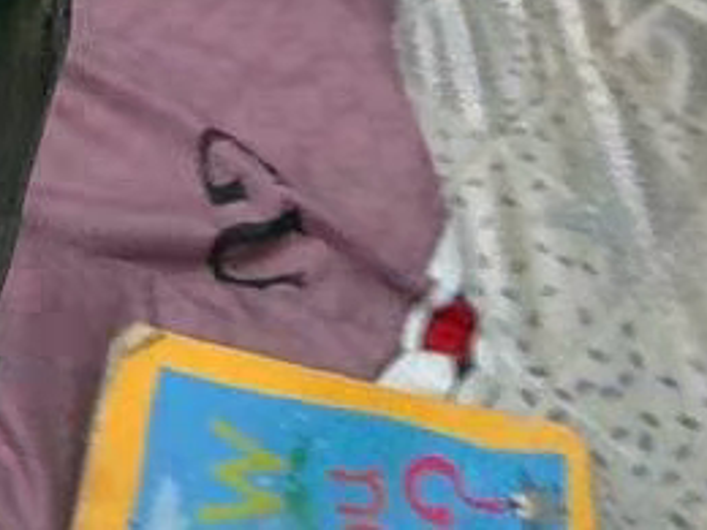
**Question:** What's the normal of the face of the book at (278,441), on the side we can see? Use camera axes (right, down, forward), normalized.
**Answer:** [0.34, -0.52, -0.78]

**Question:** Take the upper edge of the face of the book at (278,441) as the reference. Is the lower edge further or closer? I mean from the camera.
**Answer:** Closer.

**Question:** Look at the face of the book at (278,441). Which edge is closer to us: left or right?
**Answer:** Left.

